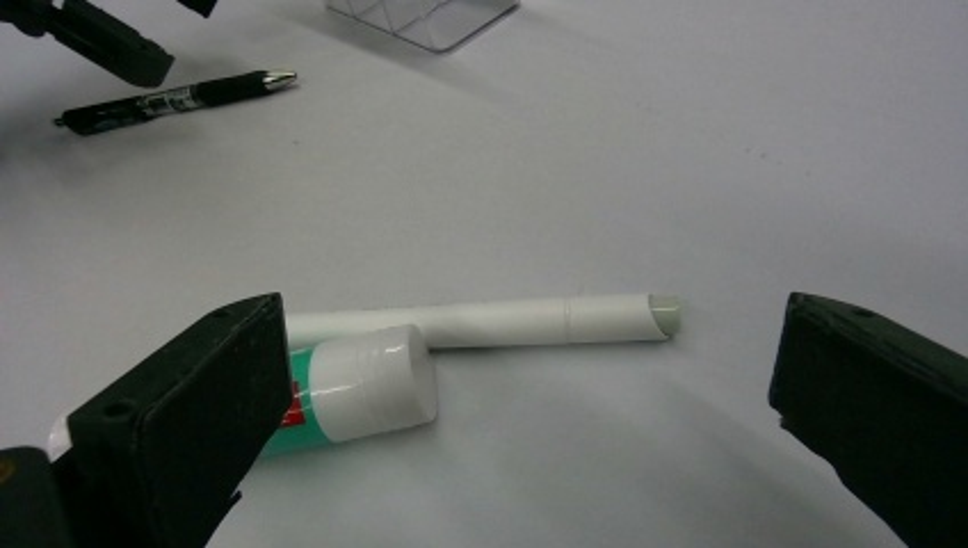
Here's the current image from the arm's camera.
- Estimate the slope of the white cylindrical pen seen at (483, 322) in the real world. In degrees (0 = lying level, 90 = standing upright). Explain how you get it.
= Ends: right (680, 319); left (286, 324)
Axis, left to right (right, down, forward): (0.98, -0.03, -0.18)
Up: (-0.20, -0.59, -0.78)
Result: 2°.
